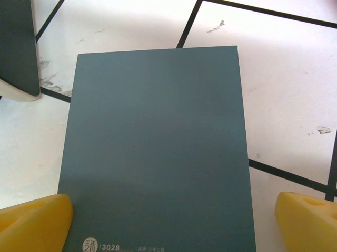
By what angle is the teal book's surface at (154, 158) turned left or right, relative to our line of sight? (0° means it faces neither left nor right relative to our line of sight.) left by 9 deg
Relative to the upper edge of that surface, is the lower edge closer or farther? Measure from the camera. closer
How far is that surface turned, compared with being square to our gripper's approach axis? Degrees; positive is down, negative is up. -43
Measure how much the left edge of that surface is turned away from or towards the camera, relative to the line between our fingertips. away by 4 deg
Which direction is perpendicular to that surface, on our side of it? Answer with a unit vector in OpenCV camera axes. [-0.09, -0.29, -0.95]
